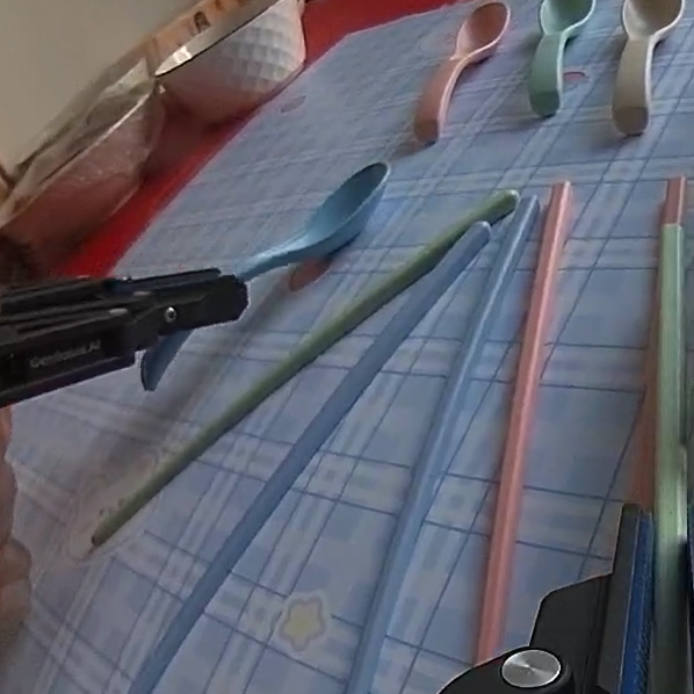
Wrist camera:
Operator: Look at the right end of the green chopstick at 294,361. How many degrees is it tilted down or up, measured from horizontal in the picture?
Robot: 40° up.
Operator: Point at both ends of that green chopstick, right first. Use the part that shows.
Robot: 517,193 and 91,545
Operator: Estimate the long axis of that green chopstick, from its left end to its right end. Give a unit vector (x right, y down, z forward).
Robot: [0.79, -0.61, -0.04]
